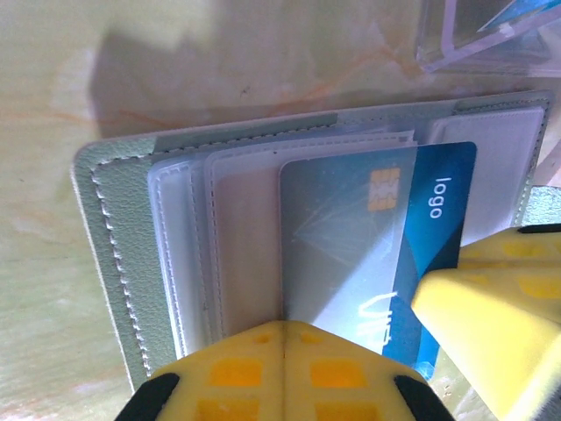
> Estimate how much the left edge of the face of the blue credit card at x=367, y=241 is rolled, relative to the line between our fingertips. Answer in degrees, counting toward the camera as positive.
18
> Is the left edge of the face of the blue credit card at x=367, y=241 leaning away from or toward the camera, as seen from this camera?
toward
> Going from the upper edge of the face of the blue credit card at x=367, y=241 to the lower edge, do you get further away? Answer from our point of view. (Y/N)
Y
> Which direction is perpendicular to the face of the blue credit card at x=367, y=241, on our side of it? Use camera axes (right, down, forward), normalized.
x=0.29, y=0.40, z=-0.87
